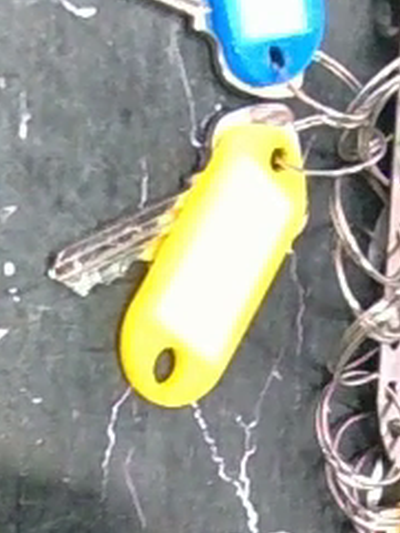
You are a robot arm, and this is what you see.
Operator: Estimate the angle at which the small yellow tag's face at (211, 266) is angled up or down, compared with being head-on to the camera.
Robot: 2° down
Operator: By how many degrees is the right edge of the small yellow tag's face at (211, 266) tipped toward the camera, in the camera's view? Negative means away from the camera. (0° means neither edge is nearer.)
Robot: -38
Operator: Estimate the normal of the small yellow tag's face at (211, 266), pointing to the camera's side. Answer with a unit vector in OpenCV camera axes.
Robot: [0.61, 0.02, -0.79]
